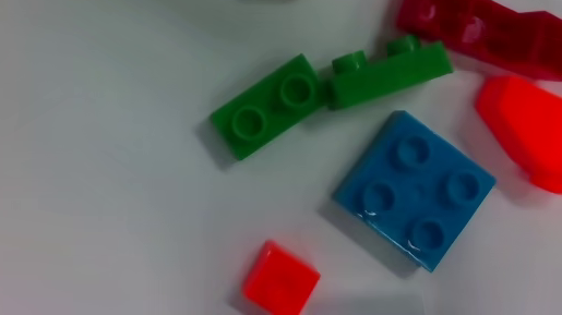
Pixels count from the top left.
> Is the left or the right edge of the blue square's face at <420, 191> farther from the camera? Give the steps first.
Normal (right, down, forward): x=0.08, y=0.02, z=-1.00
Result: Right.
